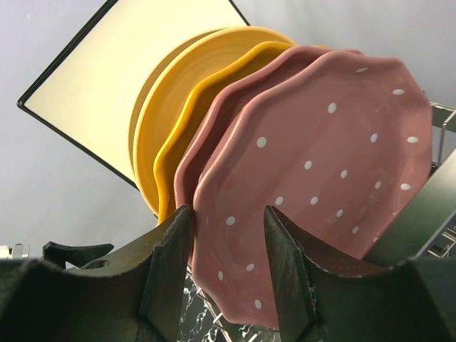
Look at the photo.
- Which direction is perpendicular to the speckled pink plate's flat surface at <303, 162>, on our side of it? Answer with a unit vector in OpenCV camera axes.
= [0.40, 0.36, -0.84]
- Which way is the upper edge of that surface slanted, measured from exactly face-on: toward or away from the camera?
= Toward.
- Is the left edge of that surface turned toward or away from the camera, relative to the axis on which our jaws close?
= Toward.
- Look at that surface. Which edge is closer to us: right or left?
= Left.
